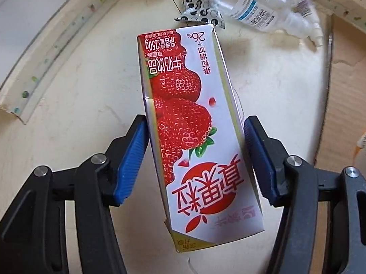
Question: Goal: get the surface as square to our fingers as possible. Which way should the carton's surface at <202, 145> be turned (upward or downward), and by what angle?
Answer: turn it 42 degrees down

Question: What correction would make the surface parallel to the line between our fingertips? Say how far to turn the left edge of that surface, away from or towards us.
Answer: turn it 2 degrees away from us

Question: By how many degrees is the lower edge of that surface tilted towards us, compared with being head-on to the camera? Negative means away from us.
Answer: 5

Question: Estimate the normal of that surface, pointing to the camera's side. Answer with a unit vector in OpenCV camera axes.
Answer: x=0.00, y=-0.13, z=-0.99

